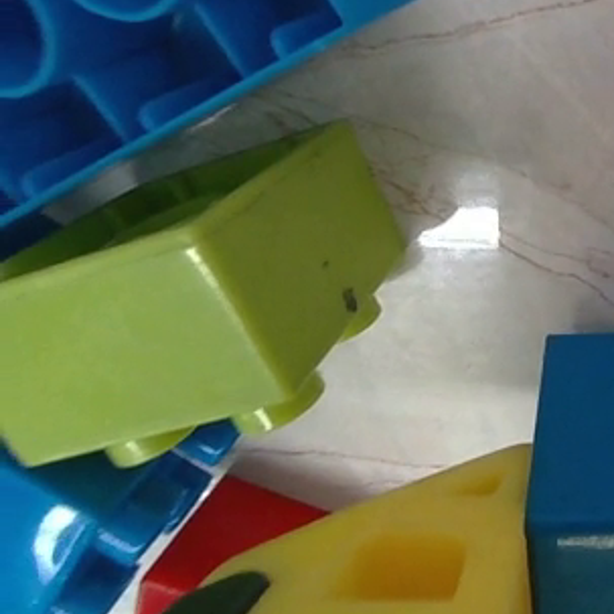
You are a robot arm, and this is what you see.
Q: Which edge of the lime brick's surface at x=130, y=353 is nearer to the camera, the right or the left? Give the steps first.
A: Normal (right, down, forward): x=-0.41, y=0.50, z=-0.77
Result: The right edge
